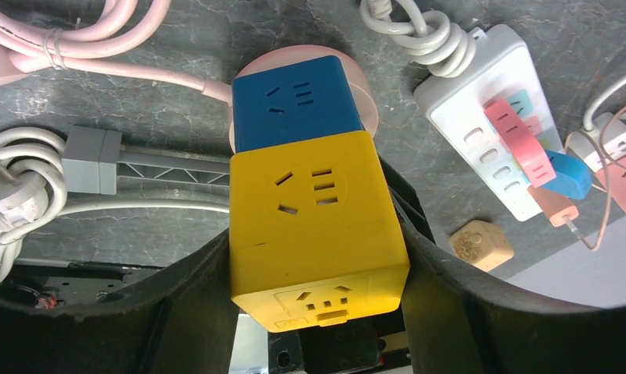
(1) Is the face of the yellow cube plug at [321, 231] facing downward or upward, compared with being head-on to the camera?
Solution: Upward
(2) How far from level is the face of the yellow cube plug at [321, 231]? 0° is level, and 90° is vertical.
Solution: 83 deg
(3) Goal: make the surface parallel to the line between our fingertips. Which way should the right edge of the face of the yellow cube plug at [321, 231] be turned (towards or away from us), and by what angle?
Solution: Turn it 4 deg away from us
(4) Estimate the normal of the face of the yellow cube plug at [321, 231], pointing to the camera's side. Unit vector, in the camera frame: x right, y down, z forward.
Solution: [-0.10, -0.50, -0.86]
